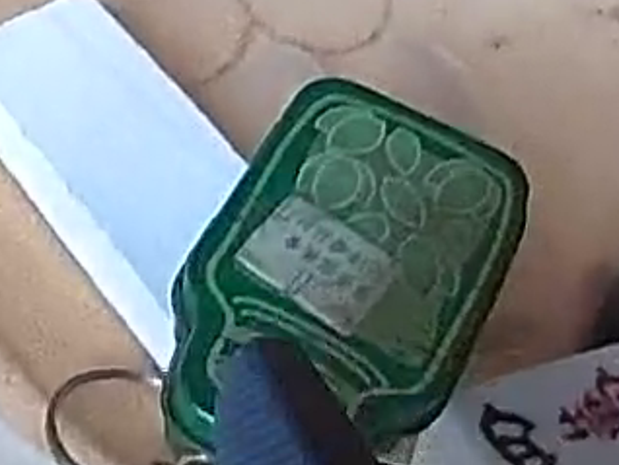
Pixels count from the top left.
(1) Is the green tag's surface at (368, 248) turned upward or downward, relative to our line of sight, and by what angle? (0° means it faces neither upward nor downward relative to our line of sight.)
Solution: 32° upward
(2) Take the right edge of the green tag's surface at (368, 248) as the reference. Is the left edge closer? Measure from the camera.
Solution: Yep
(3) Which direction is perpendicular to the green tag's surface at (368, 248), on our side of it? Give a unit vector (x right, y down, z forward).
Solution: x=0.22, y=-0.53, z=-0.82
